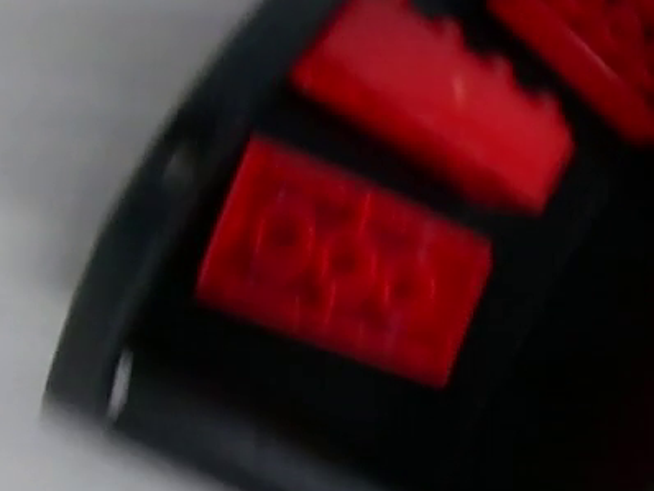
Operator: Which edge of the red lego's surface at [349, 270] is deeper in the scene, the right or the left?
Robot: The right edge
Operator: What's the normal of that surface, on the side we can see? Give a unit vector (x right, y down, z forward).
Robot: (0.20, 0.09, -0.98)
